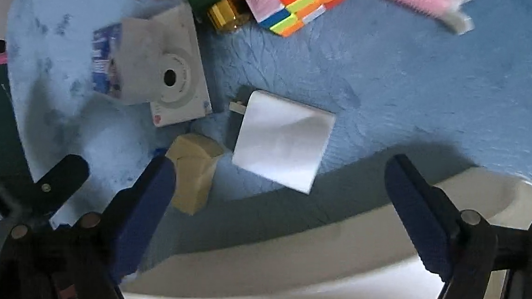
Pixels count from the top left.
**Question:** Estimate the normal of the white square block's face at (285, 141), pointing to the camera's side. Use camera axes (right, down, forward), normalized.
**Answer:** (-0.26, 0.21, -0.94)

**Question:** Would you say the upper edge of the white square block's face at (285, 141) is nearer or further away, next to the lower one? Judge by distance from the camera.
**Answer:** Nearer

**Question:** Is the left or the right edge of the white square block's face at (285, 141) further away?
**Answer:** Left

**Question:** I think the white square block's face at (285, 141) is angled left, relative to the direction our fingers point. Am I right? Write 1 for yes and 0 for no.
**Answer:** 1

